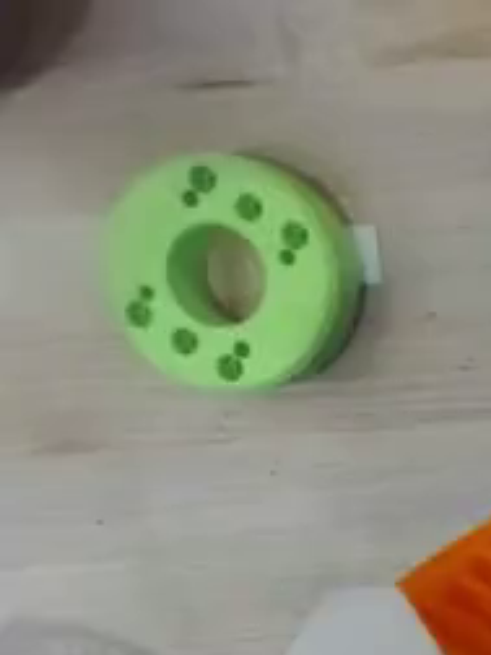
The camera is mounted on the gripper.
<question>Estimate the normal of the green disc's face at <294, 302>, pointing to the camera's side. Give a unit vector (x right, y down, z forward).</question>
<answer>[-0.55, 0.05, -0.83]</answer>
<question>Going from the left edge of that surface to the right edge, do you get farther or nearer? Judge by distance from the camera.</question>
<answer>Nearer.</answer>
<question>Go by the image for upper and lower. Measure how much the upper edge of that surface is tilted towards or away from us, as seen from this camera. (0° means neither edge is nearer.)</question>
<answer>2° towards.</answer>
